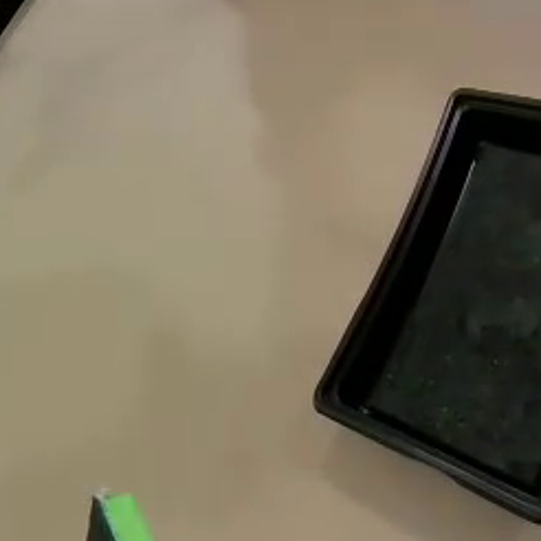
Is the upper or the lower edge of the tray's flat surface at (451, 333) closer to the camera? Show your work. Normal (right, down, forward): [-0.47, -0.51, -0.72]
Result: The lower edge
